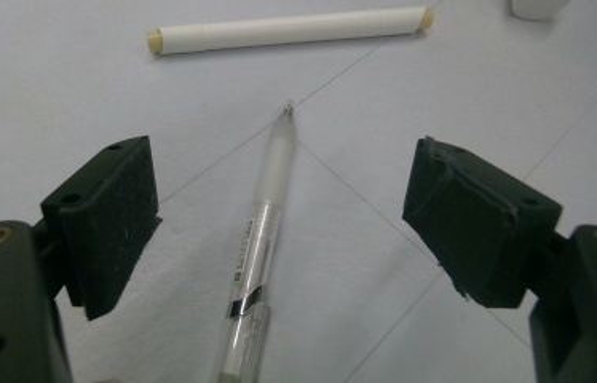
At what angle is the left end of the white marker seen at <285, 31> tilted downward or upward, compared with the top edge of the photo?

Down by 4°.

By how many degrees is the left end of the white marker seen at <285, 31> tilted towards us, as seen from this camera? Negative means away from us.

9

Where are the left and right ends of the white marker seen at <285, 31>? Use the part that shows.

<148, 42> and <432, 21>

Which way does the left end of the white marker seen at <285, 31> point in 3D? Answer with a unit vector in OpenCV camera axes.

[-0.99, 0.09, -0.15]

